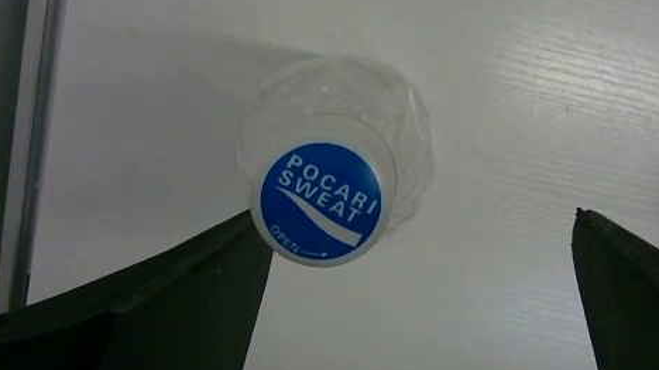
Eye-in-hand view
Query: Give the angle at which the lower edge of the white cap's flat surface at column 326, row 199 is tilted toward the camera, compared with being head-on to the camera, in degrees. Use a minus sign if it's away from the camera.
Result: -10
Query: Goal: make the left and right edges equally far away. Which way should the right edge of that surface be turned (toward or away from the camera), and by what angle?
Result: turn it 8° away from the camera
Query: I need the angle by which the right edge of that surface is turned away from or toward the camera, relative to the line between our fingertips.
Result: 4° away from the camera
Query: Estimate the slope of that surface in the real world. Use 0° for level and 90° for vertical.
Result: 4°
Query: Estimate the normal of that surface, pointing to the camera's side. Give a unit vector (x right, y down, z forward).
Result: [-0.13, 0.15, -0.98]
